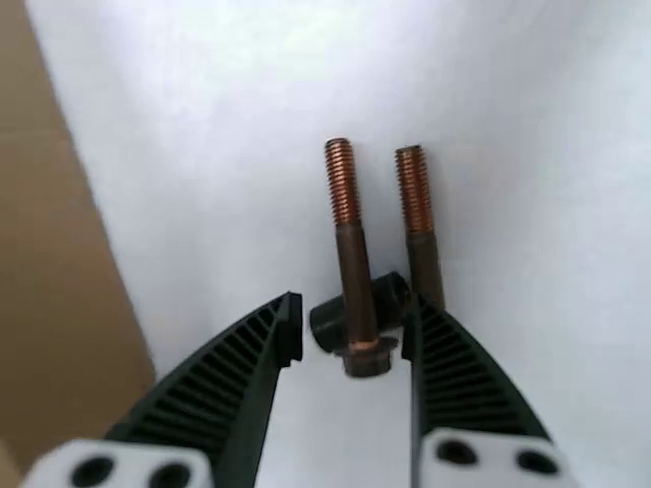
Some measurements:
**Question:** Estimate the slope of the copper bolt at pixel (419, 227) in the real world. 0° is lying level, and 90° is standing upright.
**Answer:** 2°.

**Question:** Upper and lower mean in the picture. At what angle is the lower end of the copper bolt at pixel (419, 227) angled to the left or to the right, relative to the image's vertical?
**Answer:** 8° right.

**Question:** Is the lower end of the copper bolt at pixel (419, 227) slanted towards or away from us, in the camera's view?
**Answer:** Away.

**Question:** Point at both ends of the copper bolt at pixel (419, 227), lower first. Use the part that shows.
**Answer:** (430, 309) and (408, 146)

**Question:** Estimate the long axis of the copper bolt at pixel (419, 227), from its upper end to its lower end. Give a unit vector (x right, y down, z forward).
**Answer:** (0.17, 0.96, 0.22)

